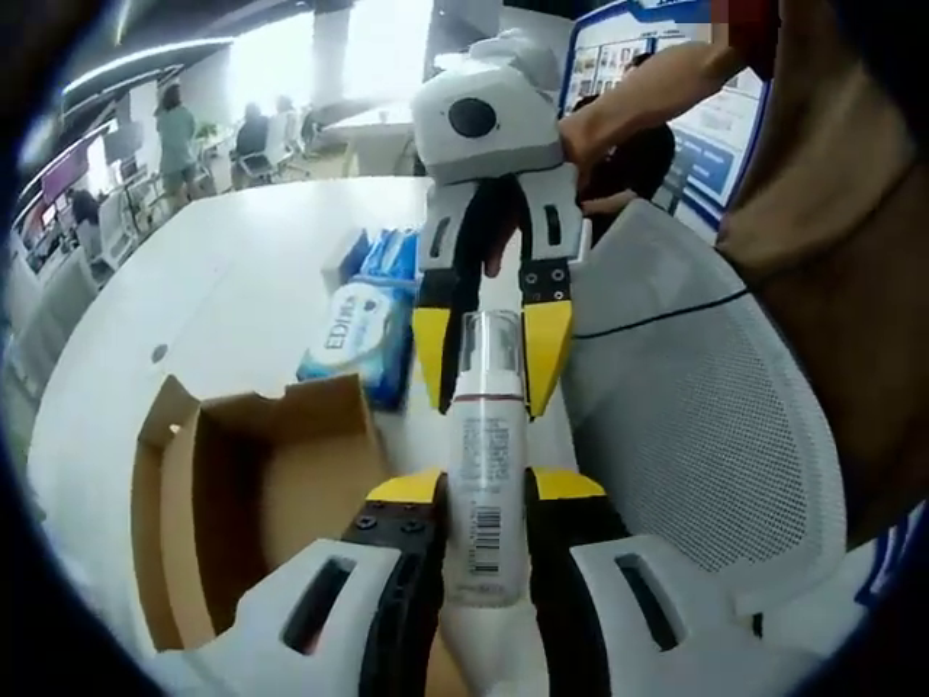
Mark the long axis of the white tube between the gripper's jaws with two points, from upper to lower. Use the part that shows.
(488, 311) and (488, 606)
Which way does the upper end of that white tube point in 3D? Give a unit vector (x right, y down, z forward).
[0.03, -0.86, 0.50]
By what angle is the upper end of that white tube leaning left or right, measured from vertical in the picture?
0°.
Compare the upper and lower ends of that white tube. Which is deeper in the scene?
Upper.
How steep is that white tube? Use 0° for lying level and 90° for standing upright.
12°.
